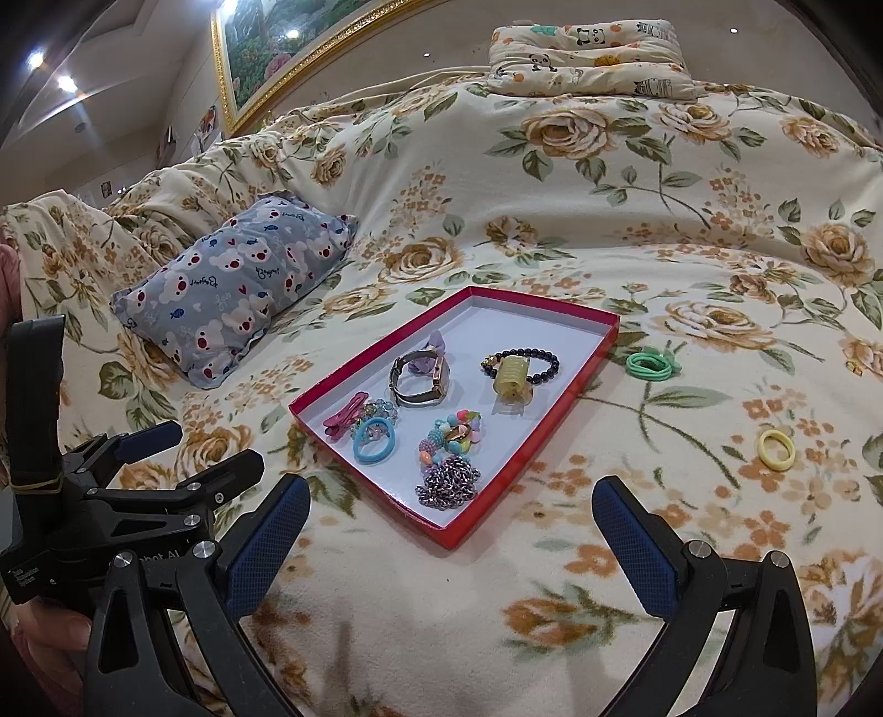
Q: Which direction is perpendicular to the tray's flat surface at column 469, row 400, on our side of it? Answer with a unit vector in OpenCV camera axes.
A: (-0.20, -0.82, -0.53)
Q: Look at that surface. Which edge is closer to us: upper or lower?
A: the lower edge
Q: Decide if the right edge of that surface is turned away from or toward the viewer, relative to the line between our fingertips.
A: toward the viewer
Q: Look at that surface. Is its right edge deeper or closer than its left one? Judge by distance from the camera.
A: closer
